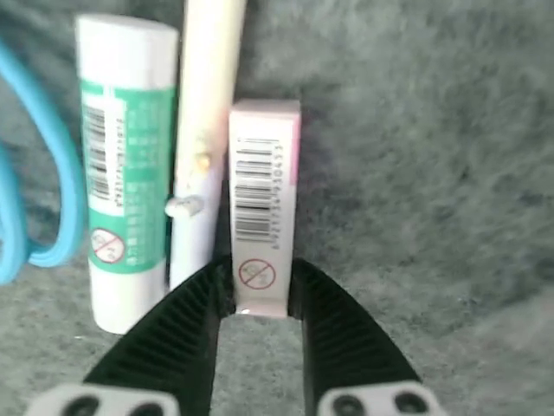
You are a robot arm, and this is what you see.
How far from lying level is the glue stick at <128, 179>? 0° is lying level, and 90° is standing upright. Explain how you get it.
Ends: upper <127, 17>; lower <129, 332>
Axis, lower to upper (right, down, forward): [0.16, -0.88, -0.44]
Up: [-0.05, 0.45, -0.89]
Result: 1 degree
